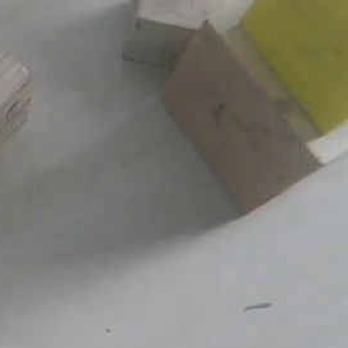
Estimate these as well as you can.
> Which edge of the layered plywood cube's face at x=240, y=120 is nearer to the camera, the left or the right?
right
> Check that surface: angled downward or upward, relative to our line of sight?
down
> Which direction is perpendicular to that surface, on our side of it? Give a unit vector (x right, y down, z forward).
x=-0.77, y=0.50, z=-0.40
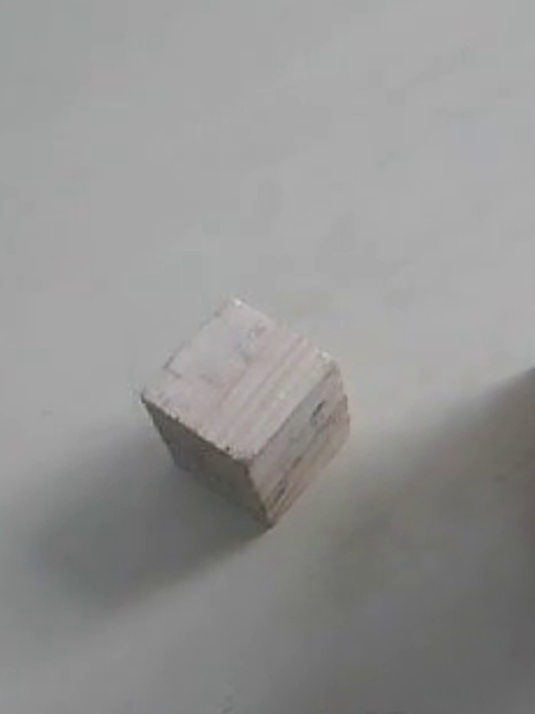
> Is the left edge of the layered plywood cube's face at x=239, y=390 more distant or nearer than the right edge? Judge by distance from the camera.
more distant
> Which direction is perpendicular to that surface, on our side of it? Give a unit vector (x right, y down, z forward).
x=-0.17, y=-0.54, z=-0.82
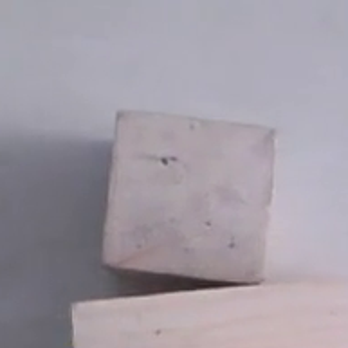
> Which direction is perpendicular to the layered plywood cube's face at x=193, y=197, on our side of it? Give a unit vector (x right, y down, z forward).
x=0.00, y=-0.21, z=-0.98
